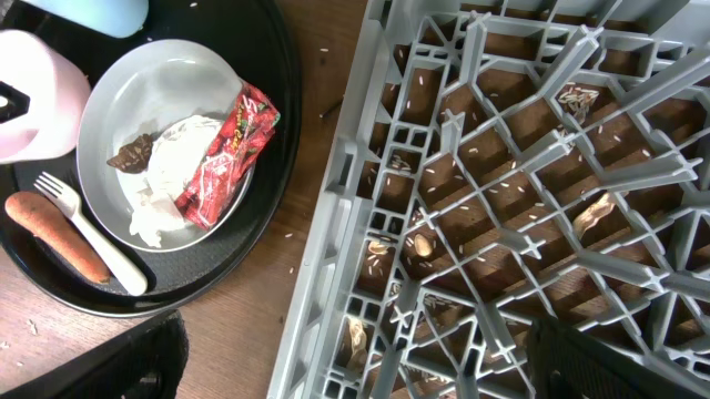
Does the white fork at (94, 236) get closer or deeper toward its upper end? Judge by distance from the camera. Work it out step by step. Ends: upper (40, 173); lower (143, 293)
Axis, lower to upper (right, down, forward): [-0.72, -0.67, 0.18]
Result: deeper
